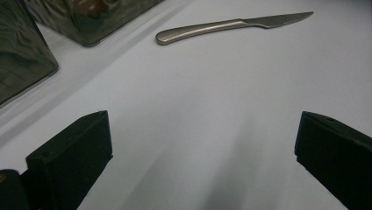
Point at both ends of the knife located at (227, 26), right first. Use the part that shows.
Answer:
(312, 15) and (155, 35)
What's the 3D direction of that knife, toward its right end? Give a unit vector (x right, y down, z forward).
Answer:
(0.94, -0.22, 0.26)
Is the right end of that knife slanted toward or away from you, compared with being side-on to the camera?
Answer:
Away.
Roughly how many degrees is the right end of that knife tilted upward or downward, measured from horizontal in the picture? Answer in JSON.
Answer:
{"direction": "up", "degrees": 7}
